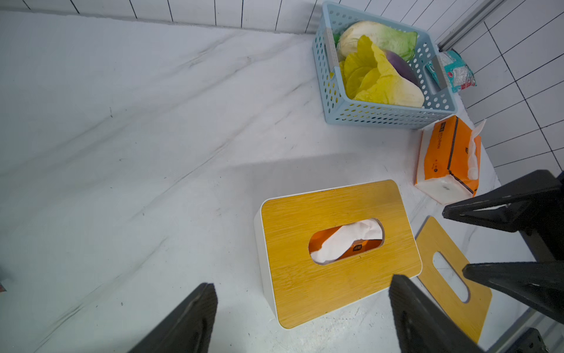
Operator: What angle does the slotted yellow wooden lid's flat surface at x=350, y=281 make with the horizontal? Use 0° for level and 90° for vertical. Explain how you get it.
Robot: Normal (right, down, forward): (0.28, -0.27, -0.92)
Up: (0.27, -0.29, -0.92)
Result: 1 deg
